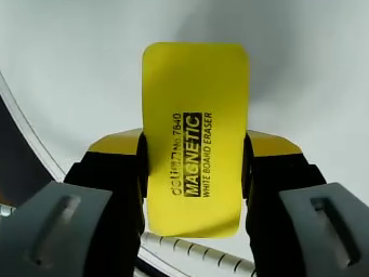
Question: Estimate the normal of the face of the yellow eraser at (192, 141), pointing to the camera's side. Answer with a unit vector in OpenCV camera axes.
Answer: (-0.04, 0.28, -0.96)

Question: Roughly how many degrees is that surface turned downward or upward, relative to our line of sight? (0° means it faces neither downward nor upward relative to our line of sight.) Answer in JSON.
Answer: {"direction": "down", "degrees": 17}

